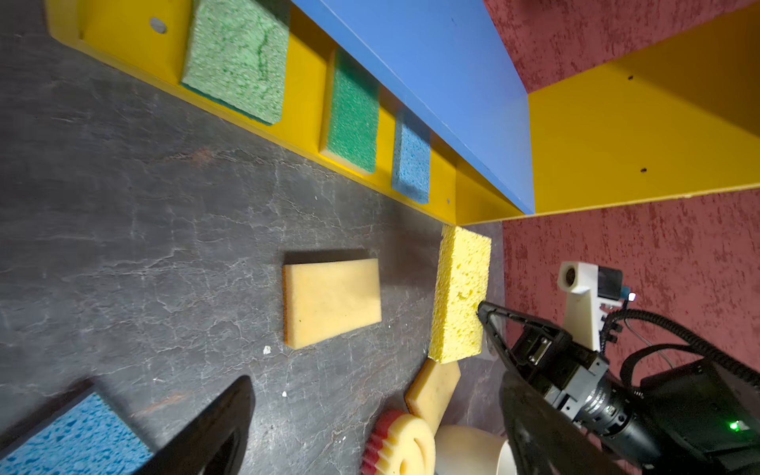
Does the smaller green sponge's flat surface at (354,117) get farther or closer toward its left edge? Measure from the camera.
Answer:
closer
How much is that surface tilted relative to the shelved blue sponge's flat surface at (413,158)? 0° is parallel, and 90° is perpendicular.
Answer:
1°
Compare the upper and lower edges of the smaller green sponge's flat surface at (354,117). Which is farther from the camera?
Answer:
the upper edge
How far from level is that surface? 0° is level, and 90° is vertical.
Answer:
2°
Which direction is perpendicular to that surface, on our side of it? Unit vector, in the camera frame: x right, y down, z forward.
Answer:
x=0.72, y=-0.07, z=-0.69
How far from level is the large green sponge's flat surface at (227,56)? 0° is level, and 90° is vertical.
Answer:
1°
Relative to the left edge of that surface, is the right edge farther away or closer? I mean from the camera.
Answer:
farther away
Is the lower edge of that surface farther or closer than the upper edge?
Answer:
closer
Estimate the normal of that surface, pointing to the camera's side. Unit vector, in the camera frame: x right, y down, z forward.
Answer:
x=0.73, y=-0.09, z=-0.68
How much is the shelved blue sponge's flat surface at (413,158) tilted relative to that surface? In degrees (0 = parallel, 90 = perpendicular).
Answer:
1°
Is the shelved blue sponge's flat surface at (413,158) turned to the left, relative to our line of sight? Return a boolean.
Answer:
false
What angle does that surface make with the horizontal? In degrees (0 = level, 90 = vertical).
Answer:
2°
